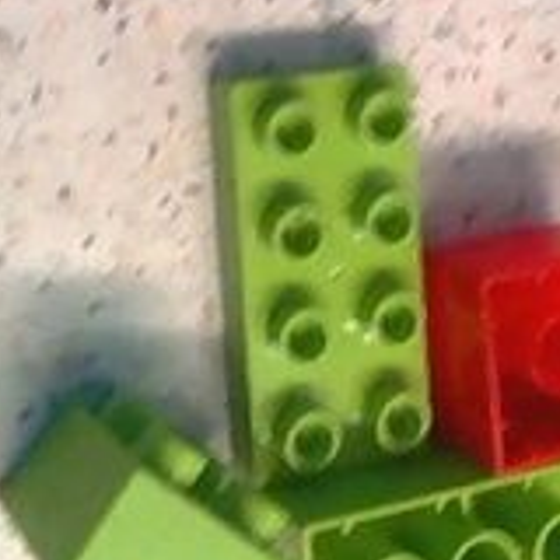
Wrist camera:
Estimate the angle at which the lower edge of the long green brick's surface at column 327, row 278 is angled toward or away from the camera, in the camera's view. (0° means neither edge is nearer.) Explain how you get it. Normal (right, down, forward): (0.39, 0.21, -0.90)
Result: Away by 13°
